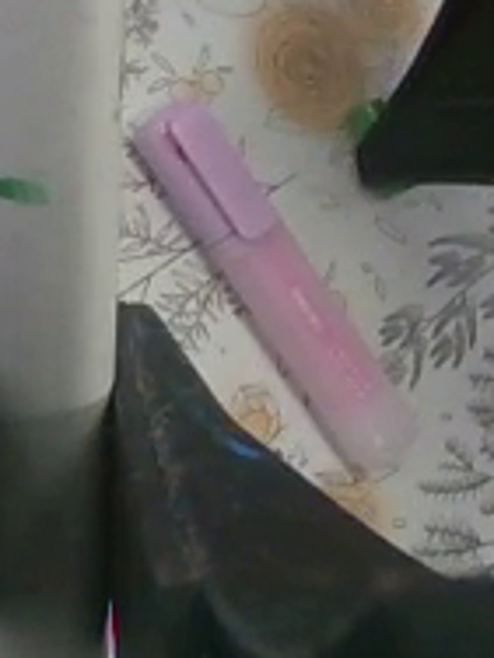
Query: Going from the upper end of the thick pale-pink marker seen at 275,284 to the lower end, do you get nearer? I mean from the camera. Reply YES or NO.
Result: NO
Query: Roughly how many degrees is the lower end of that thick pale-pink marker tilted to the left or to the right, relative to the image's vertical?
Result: to the right by 35°
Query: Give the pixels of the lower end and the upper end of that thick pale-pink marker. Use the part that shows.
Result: 399,463 and 155,113
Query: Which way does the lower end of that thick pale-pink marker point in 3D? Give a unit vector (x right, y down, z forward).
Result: (0.56, 0.81, 0.16)
